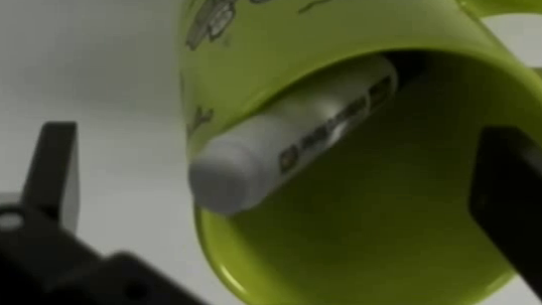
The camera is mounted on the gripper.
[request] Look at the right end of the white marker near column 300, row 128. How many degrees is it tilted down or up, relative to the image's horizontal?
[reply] 35 degrees up
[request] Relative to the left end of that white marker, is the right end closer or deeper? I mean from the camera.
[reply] Deeper
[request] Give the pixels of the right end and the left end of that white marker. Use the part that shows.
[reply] column 410, row 51 and column 195, row 201
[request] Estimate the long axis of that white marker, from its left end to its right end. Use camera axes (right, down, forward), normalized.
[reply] [0.46, -0.33, 0.82]
